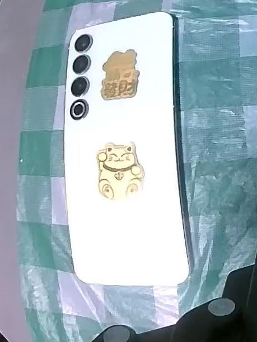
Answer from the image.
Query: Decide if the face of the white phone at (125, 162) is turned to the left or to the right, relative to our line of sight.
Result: To the left.
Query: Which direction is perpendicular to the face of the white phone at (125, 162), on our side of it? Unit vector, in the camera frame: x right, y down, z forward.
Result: x=-0.40, y=-0.05, z=-0.91
